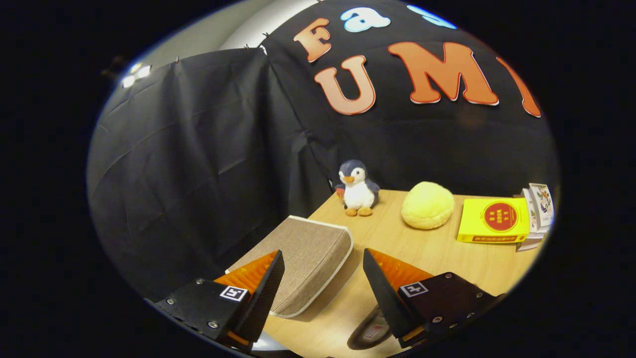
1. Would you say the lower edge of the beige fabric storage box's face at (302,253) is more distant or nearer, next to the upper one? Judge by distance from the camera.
Nearer
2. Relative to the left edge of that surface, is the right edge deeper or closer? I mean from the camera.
Closer
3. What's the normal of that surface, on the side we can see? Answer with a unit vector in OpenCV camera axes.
[-0.38, -0.83, -0.40]
